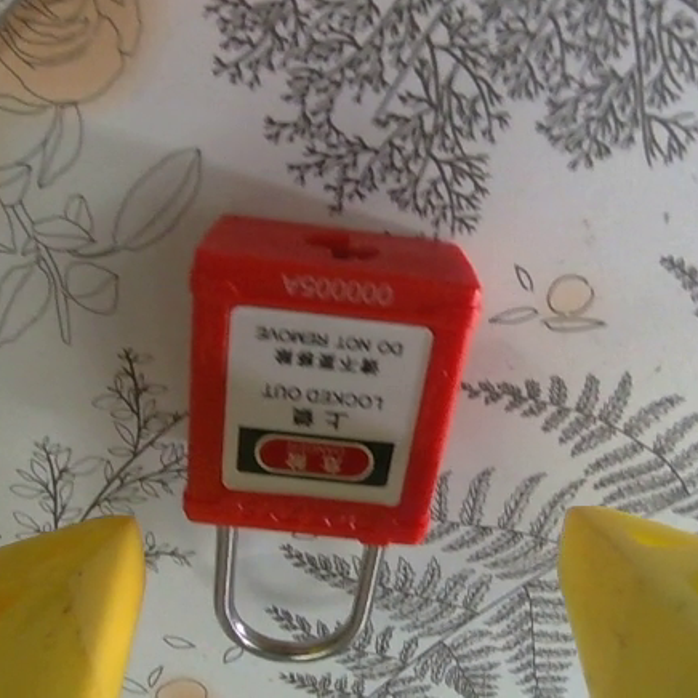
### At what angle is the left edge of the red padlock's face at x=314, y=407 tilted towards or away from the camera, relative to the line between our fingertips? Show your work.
Normal (right, down, forward): (0.01, 0.44, -0.90)
Line between the fingertips: (1.00, -0.02, 0.00)
Result: 0°.

